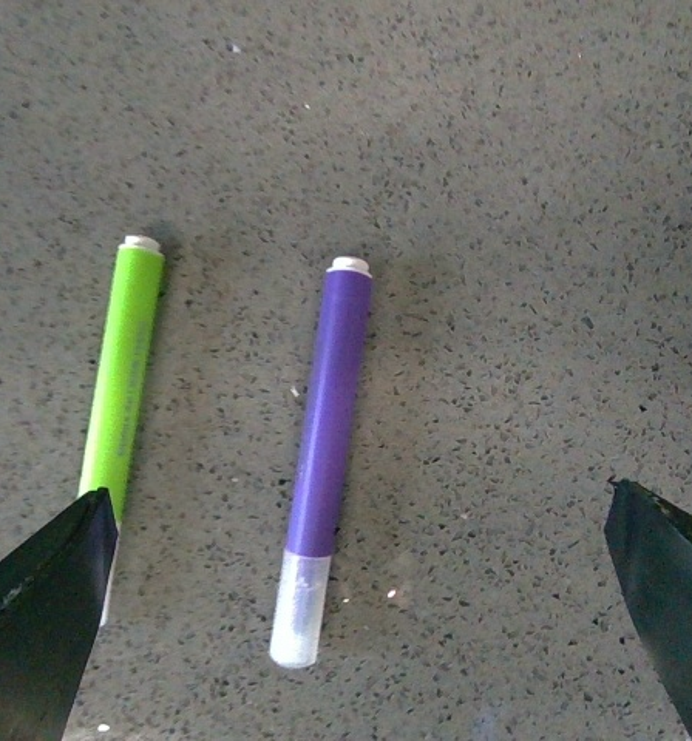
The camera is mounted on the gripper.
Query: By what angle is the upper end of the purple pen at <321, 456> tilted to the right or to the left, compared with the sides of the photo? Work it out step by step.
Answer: Ends: upper <350, 257>; lower <290, 668>
Result: to the right by 8 degrees
